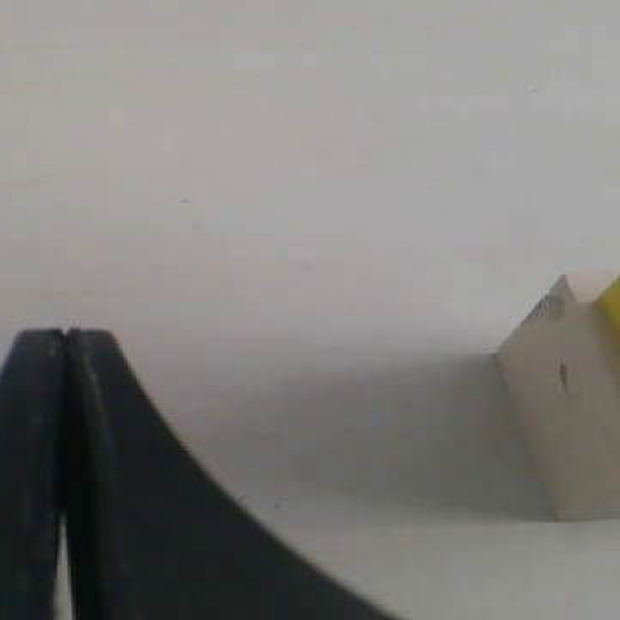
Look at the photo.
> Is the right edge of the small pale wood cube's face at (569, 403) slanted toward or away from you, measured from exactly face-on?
toward
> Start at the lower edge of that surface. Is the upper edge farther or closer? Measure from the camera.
closer
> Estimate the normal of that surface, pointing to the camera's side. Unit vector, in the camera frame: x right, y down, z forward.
x=-0.96, y=0.09, z=-0.26
